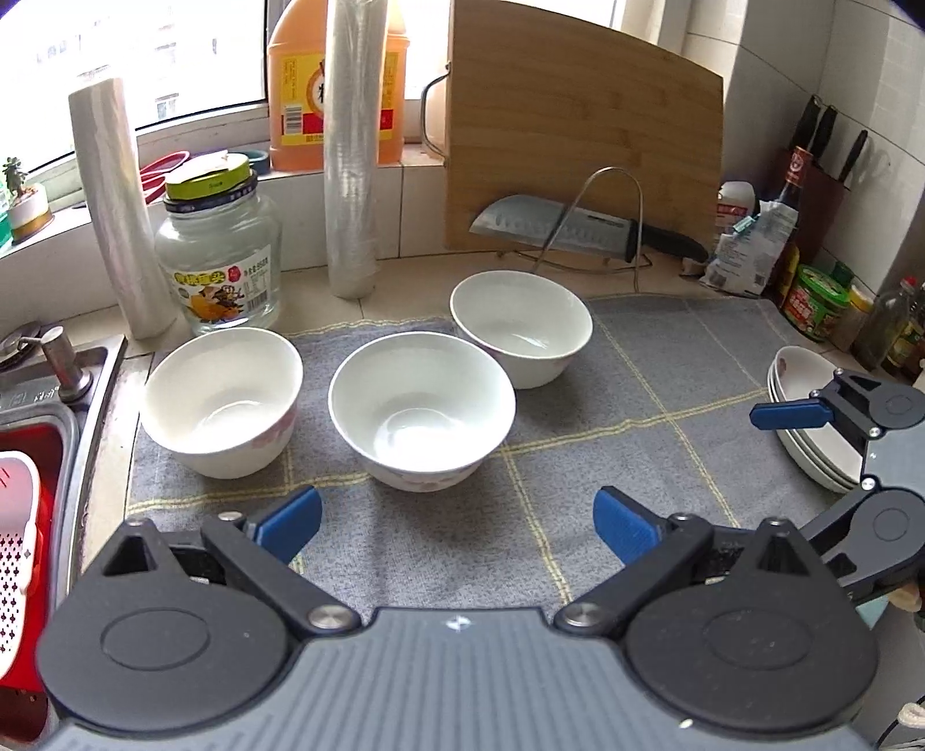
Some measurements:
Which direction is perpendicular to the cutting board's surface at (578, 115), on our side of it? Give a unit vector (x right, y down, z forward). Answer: [0.32, 0.43, -0.84]
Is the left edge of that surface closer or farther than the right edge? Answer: closer
